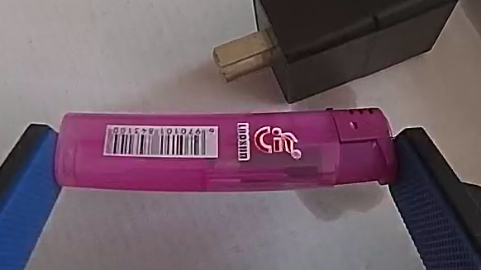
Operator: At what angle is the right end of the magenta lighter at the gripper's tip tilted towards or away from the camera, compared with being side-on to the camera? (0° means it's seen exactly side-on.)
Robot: 1° away from the camera
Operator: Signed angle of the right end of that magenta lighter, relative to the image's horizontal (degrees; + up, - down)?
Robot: 2
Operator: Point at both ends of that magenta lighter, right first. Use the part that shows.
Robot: (396, 141) and (54, 153)
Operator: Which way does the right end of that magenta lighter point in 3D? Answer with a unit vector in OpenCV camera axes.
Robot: (1.00, -0.04, 0.05)
